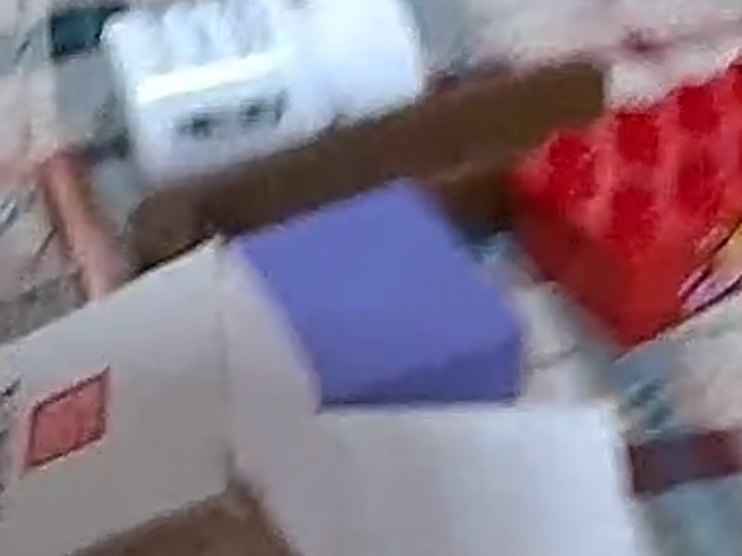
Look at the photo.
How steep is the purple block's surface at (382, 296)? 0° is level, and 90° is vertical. 1°
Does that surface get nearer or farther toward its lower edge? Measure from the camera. nearer
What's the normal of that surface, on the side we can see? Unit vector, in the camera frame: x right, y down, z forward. (-0.05, -0.75, -0.65)
